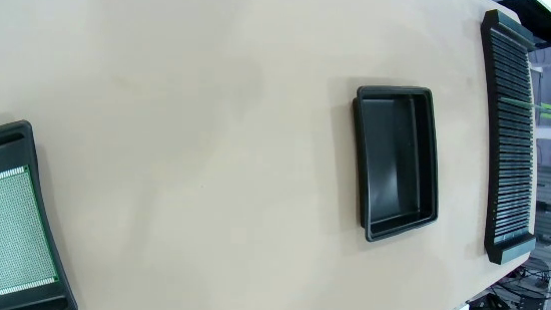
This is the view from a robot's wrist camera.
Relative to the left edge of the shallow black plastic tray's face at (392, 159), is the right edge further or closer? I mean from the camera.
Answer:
further
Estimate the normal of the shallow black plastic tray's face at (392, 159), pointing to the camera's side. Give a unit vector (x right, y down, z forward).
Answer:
x=0.44, y=0.02, z=-0.90
